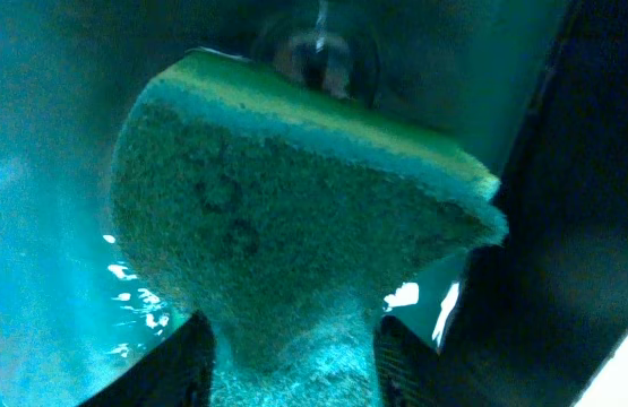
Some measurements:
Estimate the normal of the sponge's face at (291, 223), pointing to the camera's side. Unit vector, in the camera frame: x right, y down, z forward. (0.03, 0.48, -0.88)
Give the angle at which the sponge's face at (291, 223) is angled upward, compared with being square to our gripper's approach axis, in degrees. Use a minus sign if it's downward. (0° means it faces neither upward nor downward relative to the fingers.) -3
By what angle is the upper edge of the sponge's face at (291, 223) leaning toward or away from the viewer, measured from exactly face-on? 32° toward.
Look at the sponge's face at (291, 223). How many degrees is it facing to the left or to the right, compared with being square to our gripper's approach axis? 1° left.
